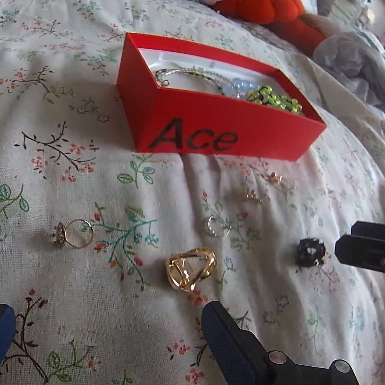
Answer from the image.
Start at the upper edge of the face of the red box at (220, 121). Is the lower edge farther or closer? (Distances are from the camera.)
farther
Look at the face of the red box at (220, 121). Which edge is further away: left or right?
the right edge
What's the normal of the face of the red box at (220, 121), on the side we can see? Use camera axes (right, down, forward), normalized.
[0.28, 0.84, -0.47]
